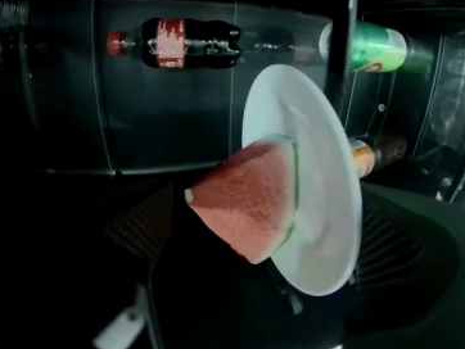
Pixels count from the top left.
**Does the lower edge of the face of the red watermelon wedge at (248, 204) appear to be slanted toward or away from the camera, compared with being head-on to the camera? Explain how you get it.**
Normal (right, down, forward): [-0.06, 0.41, -0.91]
Result: Away from the camera

